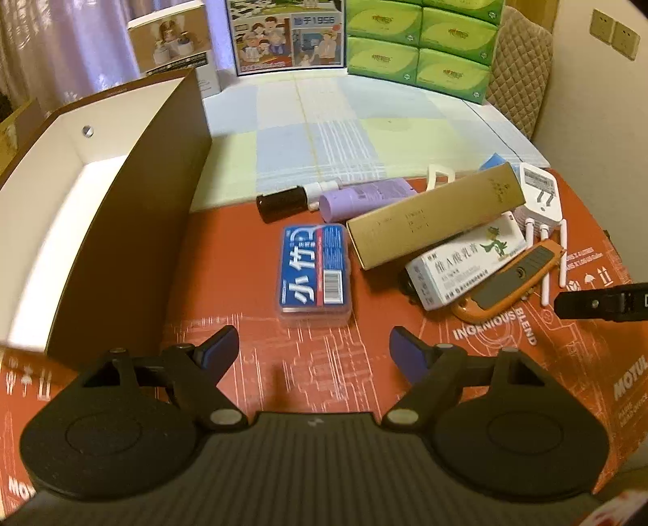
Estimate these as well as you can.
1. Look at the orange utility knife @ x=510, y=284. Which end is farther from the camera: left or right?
the right end
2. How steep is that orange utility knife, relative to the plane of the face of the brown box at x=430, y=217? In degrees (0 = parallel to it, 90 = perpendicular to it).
11 deg
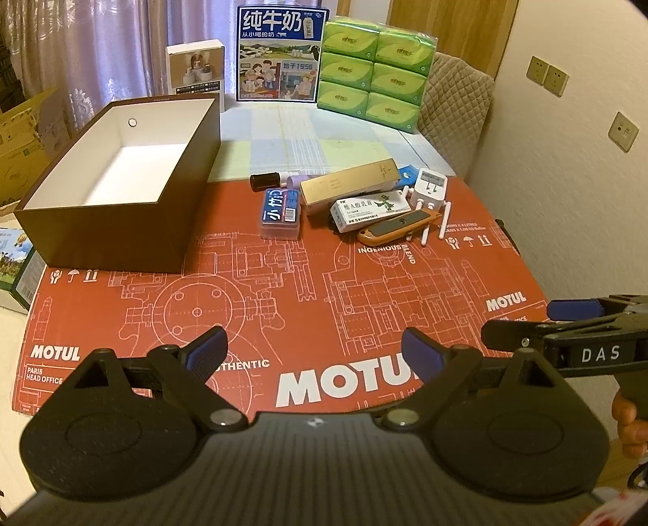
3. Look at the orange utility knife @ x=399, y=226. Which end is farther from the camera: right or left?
the right end
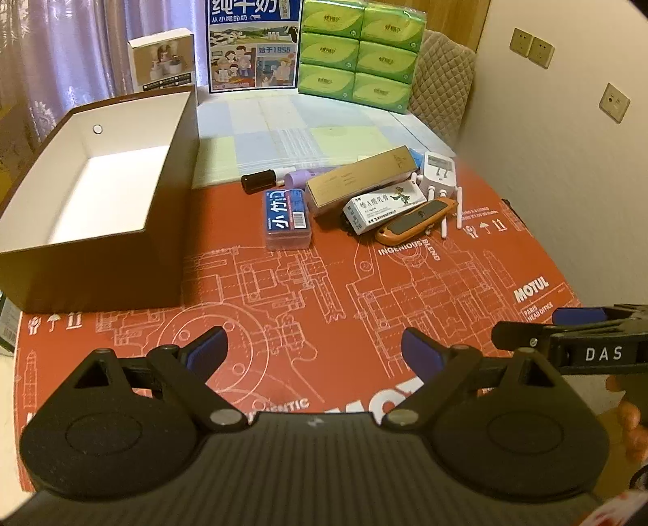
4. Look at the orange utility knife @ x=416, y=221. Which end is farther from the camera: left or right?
the right end
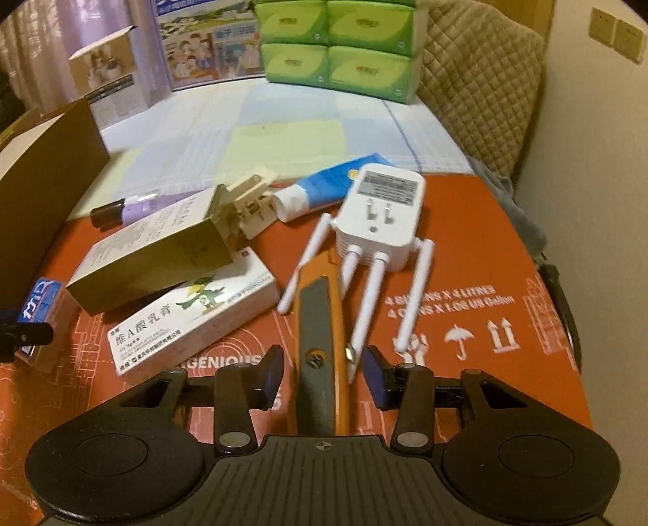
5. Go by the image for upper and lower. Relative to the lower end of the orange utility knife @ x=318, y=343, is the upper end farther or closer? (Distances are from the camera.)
farther
